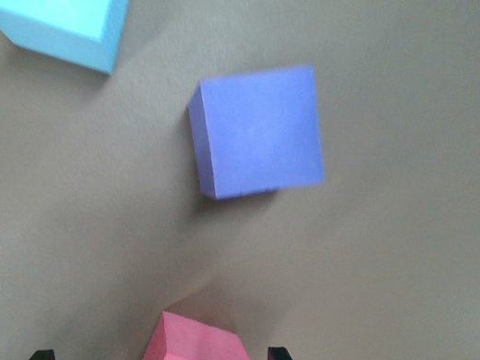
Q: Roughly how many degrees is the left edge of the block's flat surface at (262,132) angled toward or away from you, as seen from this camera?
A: Toward by 17°
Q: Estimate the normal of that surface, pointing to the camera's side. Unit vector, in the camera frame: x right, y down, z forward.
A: (0.23, 0.01, -0.97)
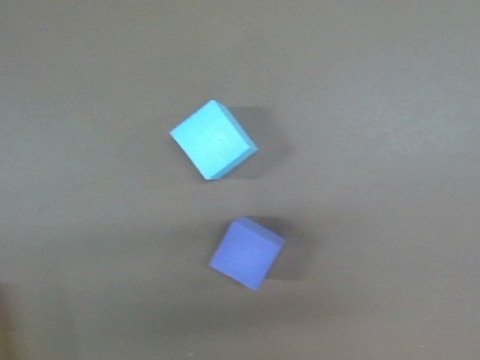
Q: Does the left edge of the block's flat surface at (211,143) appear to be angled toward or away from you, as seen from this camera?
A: Away
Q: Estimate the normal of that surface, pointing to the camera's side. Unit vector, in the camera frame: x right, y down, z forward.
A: (-0.19, 0.03, -0.98)
